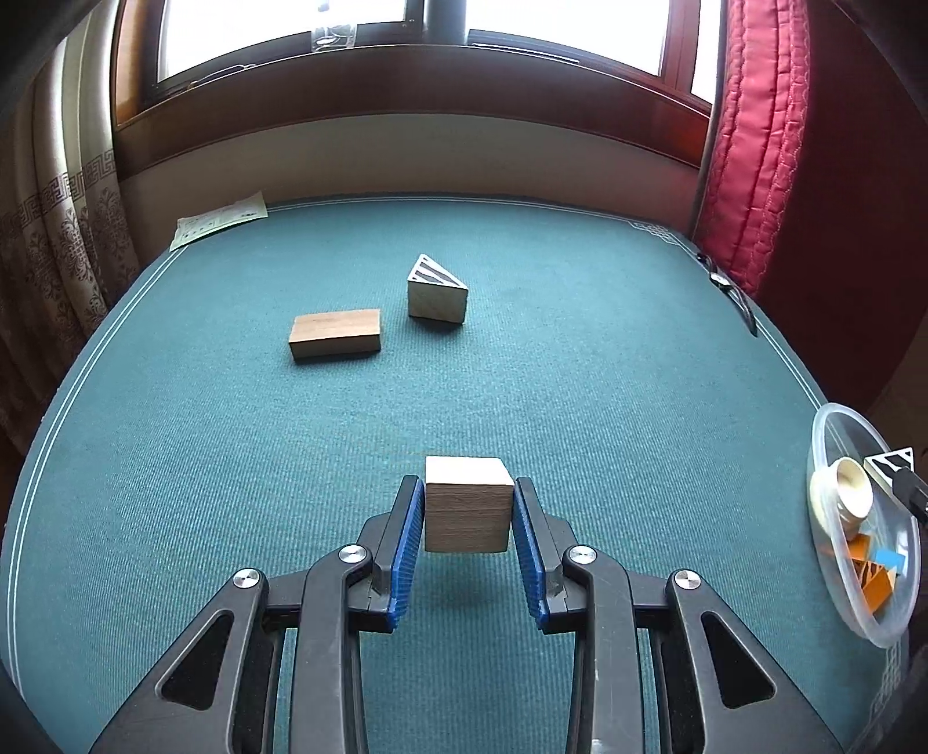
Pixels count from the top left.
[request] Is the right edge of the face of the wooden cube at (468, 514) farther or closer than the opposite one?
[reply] Farther
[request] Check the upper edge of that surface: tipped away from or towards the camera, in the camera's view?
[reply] Towards
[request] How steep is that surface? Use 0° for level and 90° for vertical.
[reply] 51°
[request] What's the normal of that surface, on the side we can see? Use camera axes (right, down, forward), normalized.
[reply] [0.12, 0.13, -0.98]
